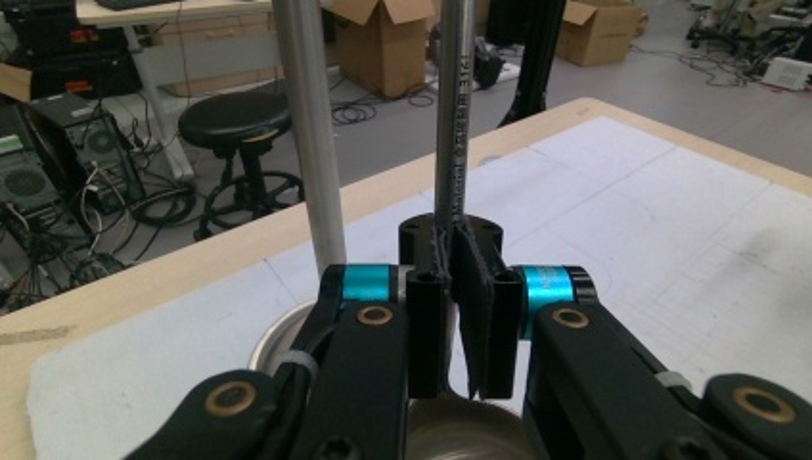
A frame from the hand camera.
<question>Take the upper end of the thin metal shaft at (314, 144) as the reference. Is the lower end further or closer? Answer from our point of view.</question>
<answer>further</answer>
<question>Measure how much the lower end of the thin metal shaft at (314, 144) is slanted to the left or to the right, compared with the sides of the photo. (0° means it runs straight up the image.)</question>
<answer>right by 8°</answer>
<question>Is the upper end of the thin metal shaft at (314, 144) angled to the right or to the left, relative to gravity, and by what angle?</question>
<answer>left by 1°</answer>
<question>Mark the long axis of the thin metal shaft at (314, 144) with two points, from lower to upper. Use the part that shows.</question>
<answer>(332, 271) and (295, 0)</answer>
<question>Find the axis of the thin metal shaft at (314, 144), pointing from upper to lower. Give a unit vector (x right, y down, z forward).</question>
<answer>(-0.01, 0.79, 0.62)</answer>
